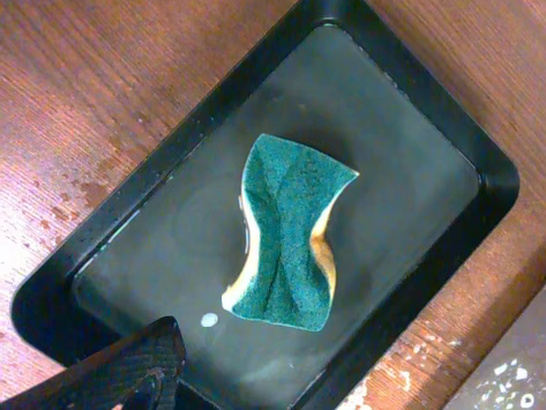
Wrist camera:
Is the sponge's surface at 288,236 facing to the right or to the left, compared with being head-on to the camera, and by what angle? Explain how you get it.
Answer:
Normal (right, down, forward): x=-0.05, y=0.08, z=-1.00
Result: 1° to the left
